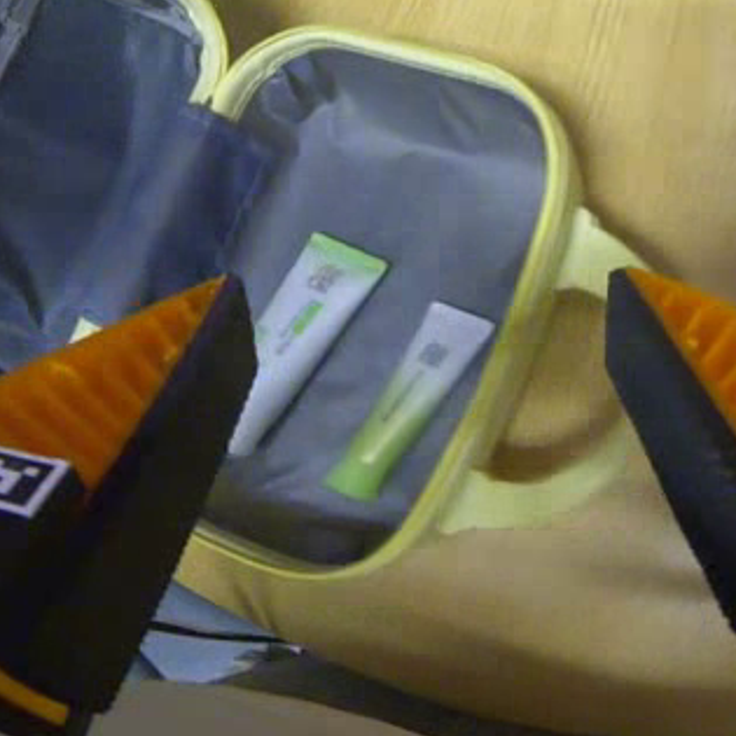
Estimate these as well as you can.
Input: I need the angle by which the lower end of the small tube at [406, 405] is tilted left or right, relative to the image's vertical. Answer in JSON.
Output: {"direction": "left", "degrees": 34}
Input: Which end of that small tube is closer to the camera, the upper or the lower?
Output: upper
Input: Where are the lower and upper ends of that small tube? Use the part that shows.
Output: [343, 495] and [465, 312]
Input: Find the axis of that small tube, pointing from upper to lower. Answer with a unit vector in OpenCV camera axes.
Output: x=-0.46, y=0.86, z=0.21
